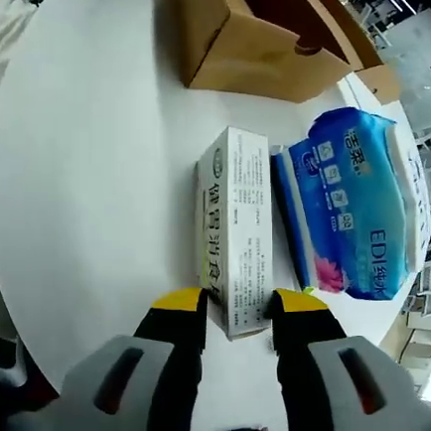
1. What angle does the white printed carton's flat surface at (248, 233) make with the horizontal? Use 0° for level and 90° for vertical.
5 degrees
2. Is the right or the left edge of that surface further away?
The right edge
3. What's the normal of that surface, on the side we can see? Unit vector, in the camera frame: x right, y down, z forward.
(0.31, -0.08, -0.95)
